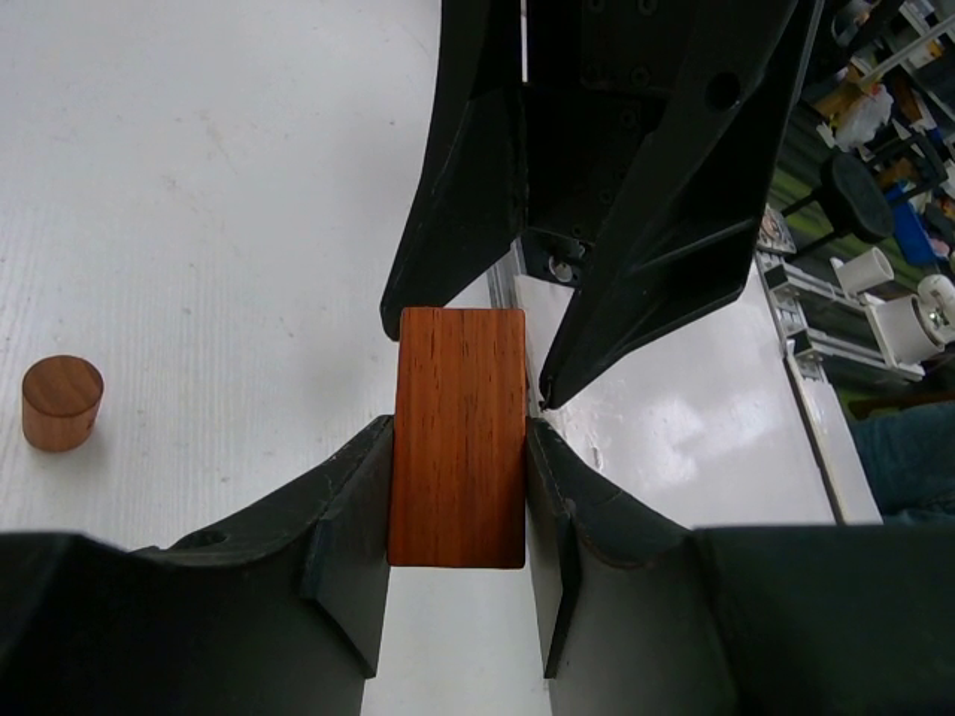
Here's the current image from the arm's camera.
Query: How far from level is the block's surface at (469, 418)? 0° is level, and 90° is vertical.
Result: 38°.
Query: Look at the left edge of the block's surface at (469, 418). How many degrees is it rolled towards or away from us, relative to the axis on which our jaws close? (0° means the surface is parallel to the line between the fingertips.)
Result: 1° away.
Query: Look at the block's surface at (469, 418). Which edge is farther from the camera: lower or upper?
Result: Upper.
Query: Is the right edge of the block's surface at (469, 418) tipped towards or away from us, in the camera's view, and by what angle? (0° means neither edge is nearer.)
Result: 3° towards.
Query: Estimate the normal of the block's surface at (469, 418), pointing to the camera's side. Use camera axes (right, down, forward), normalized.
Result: (-0.04, -0.33, -0.94)
